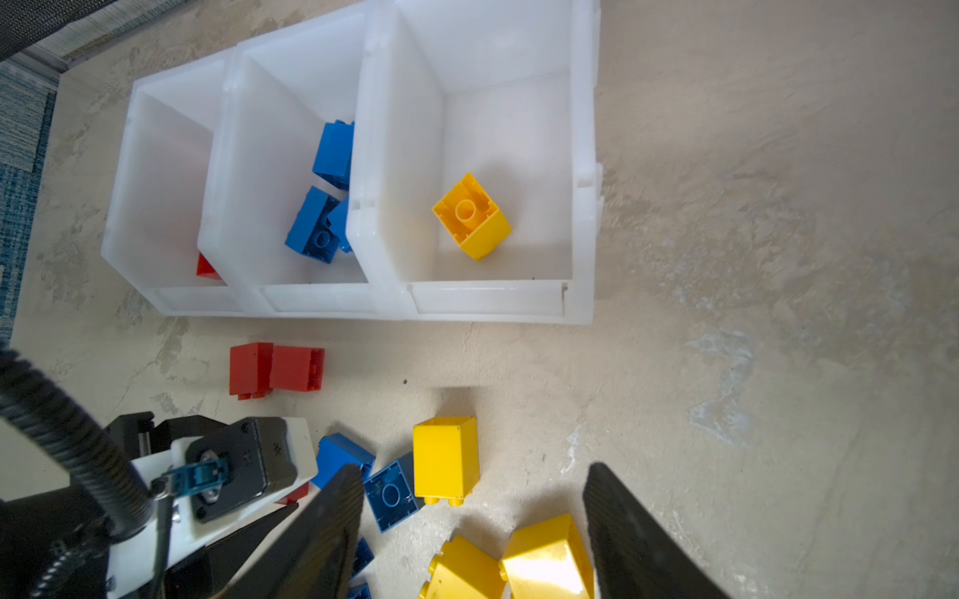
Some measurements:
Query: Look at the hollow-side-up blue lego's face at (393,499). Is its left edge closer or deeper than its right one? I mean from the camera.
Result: Deeper.
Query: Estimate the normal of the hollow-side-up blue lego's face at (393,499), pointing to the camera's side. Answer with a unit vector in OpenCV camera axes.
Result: [-0.34, -0.28, -0.90]
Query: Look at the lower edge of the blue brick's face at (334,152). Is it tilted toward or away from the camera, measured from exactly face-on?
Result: Toward the camera.
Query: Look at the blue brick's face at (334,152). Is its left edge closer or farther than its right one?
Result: Farther.
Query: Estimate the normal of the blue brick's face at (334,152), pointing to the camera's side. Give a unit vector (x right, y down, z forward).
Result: [-0.26, -0.14, -0.95]
